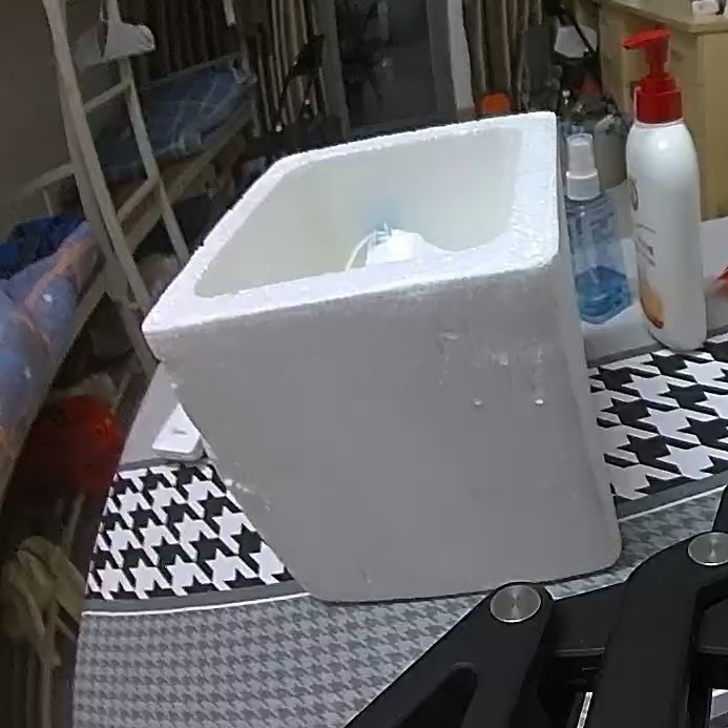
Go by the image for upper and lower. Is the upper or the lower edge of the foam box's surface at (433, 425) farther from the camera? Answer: lower
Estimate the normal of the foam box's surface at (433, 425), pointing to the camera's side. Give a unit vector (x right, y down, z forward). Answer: [-0.20, 0.60, -0.78]
